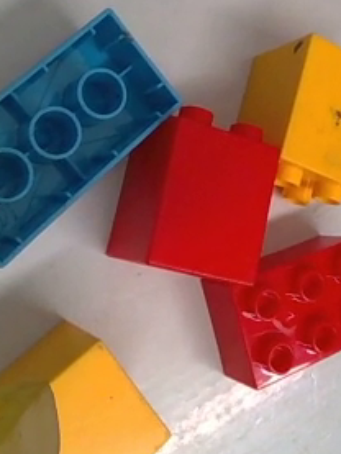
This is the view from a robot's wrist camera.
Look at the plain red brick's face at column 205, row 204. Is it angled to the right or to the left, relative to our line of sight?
to the right
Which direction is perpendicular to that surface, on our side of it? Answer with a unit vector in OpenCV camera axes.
x=0.40, y=0.02, z=-0.91
